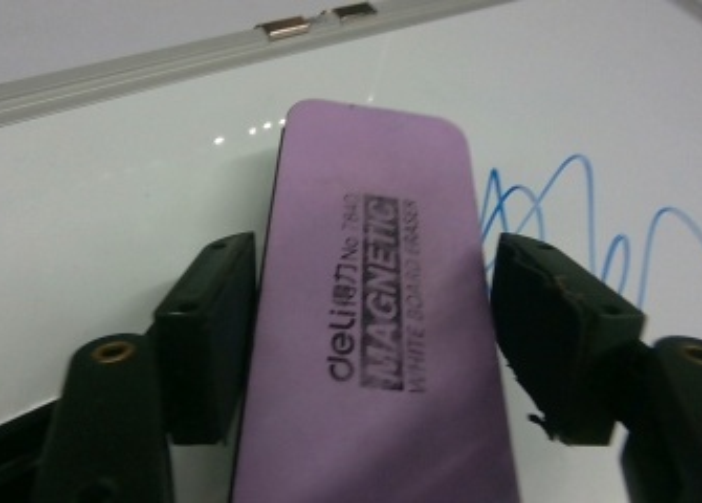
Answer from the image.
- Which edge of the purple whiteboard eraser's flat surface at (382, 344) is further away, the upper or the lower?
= The upper edge
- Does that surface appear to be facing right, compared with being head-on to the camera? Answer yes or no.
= Yes
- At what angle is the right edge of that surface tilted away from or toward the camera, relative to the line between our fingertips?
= Away from the camera by 6°
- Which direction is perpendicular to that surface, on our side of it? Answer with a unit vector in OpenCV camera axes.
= [0.14, -0.49, -0.86]
